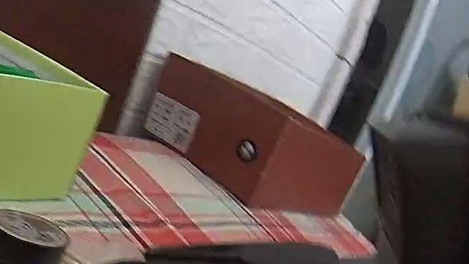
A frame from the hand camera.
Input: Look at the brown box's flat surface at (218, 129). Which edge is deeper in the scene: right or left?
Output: Left.
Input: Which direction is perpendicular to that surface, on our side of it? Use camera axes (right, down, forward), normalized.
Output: [-0.51, -0.12, -0.85]
